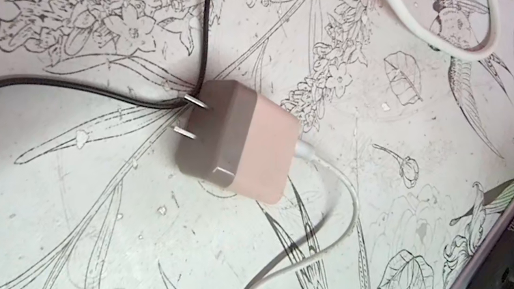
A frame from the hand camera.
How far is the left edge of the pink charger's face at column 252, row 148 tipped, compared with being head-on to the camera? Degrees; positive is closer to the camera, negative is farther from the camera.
42
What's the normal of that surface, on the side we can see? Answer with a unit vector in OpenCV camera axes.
x=0.67, y=0.09, z=-0.74
